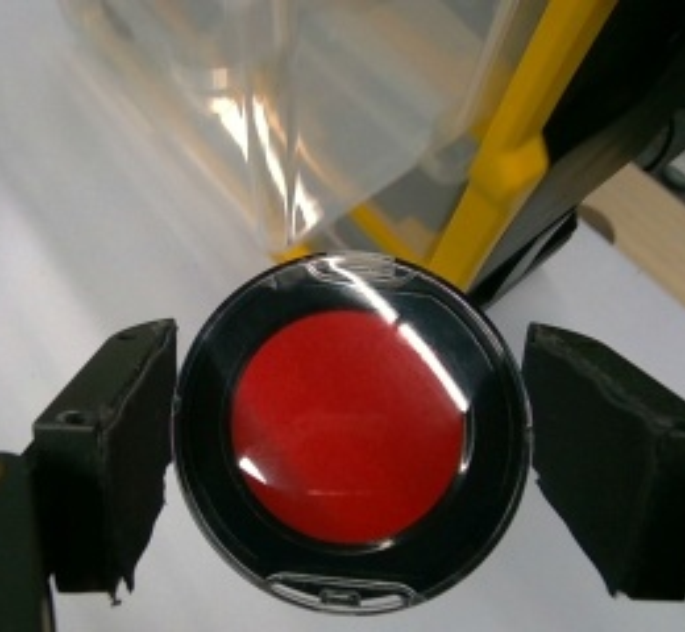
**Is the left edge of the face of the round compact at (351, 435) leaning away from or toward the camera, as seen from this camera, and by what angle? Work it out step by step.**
Normal (right, down, forward): (0.07, -0.28, -0.96)
Result: 5° toward

